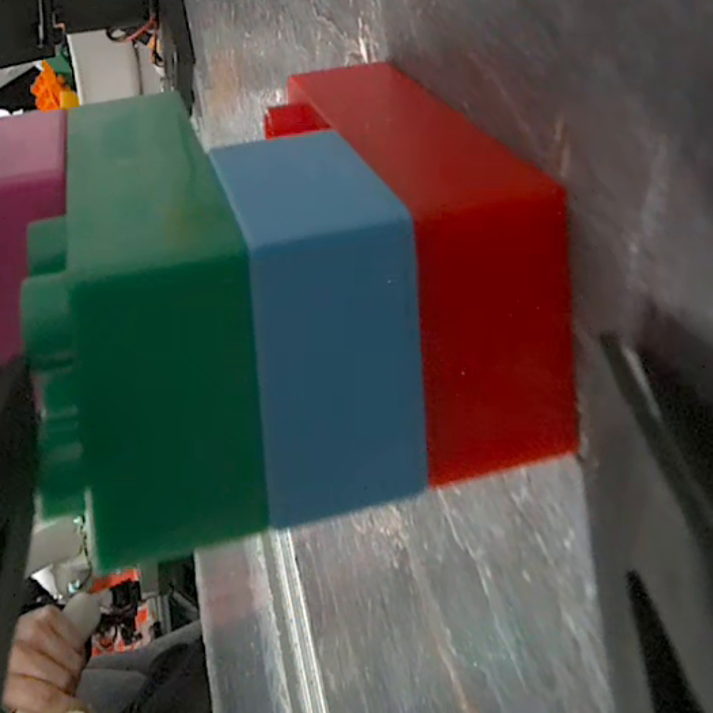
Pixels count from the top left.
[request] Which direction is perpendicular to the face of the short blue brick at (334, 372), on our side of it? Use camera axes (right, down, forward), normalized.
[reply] x=0.31, y=0.42, z=-0.85
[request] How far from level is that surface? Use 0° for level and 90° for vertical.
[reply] 89°.
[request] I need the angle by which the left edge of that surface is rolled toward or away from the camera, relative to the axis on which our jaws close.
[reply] Toward by 15°.
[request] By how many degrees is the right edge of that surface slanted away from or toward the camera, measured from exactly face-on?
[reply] Away by 19°.
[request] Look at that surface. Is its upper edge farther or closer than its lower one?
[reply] Closer.
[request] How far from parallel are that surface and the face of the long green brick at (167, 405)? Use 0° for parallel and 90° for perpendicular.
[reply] 2°.
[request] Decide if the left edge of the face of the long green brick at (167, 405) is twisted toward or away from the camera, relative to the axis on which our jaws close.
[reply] Toward.
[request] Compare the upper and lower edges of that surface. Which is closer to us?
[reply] Upper.
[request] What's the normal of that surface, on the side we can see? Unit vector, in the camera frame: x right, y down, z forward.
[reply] x=0.30, y=0.41, z=-0.86
